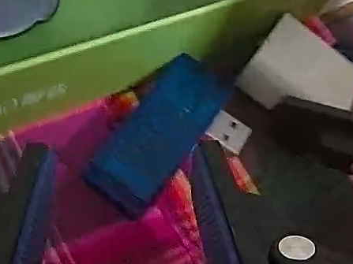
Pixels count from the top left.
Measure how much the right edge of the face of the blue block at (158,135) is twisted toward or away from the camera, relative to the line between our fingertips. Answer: Away by 11 degrees
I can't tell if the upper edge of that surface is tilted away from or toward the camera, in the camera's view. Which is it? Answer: Away
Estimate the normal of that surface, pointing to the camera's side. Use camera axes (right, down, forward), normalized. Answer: x=0.30, y=-0.38, z=-0.87
